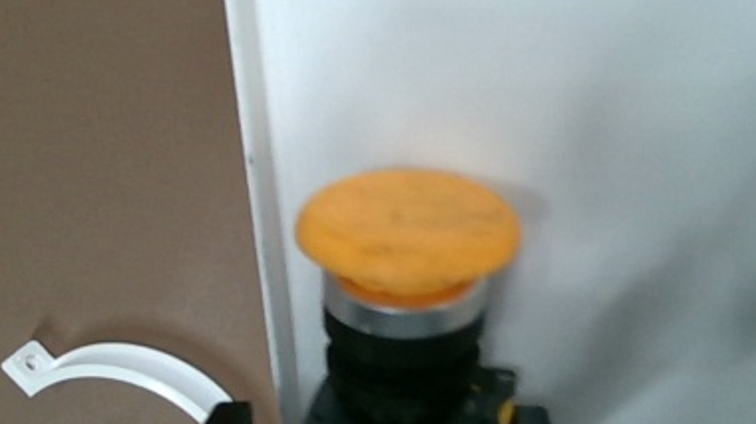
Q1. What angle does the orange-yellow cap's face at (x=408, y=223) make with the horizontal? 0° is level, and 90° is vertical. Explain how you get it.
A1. Normal (right, down, forward): (-0.07, -0.58, -0.81)
Up: (-0.24, 0.37, -0.90)
Result: 58°.

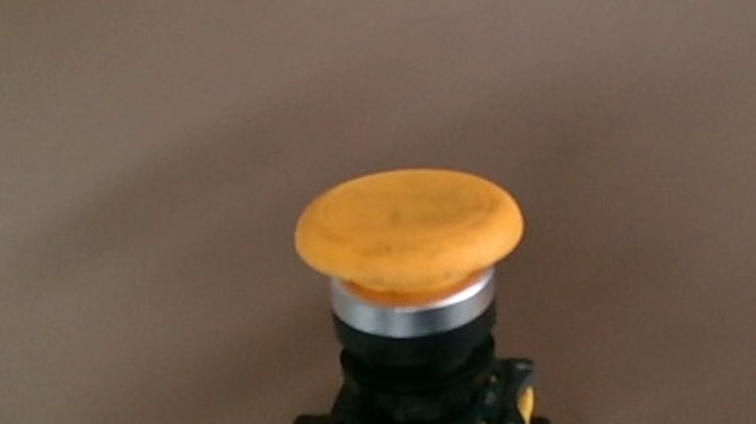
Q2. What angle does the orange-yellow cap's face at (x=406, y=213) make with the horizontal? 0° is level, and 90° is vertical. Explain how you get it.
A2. Normal (right, down, forward): (-0.09, -0.91, -0.41)
Up: (-0.20, 0.26, -0.95)
Result: 80°.

